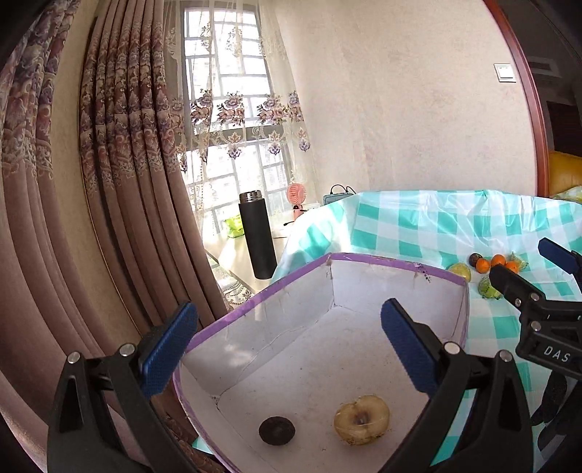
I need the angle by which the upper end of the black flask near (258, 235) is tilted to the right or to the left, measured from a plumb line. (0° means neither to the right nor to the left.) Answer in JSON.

{"direction": "right", "degrees": 3}

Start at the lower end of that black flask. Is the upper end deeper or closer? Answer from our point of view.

Closer.

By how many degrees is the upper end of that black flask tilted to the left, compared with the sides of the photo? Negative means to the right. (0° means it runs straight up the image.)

11

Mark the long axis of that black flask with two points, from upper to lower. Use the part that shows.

(250, 191) and (267, 279)

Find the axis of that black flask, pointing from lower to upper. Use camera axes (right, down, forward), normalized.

x=-0.16, y=-0.96, z=-0.24

